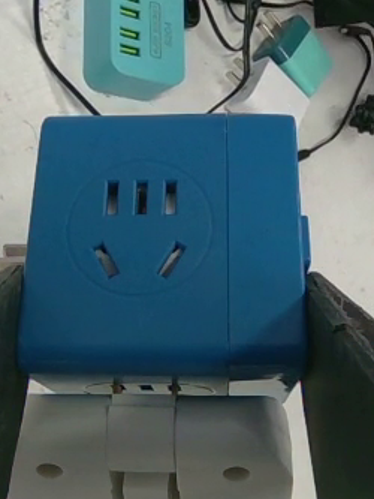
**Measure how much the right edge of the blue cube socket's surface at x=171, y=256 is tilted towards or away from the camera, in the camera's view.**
3 degrees towards

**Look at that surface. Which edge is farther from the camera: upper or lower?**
upper

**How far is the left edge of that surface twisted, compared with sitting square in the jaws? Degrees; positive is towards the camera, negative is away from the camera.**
-1

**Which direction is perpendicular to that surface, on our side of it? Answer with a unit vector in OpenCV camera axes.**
[-0.03, -0.36, -0.93]

